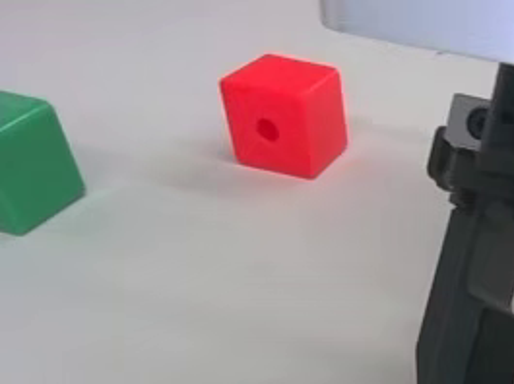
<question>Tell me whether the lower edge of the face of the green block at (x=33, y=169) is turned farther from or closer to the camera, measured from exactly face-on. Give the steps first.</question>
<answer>Normal (right, down, forward): [0.84, 0.13, -0.53]
Result: Farther from the camera.</answer>
